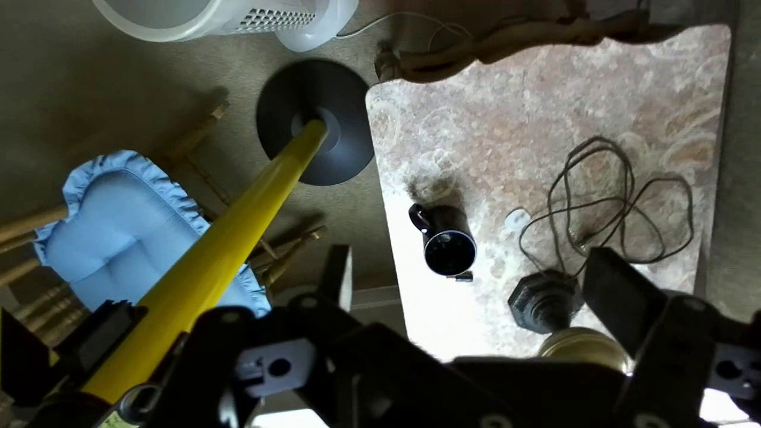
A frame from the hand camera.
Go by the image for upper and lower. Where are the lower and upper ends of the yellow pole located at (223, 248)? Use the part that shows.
(100, 401) and (324, 123)
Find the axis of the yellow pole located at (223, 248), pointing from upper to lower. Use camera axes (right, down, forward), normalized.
(-0.03, 0.38, -0.92)
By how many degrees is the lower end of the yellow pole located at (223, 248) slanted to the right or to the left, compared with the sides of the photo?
left by 39°
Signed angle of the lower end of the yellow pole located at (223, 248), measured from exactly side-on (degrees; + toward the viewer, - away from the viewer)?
67
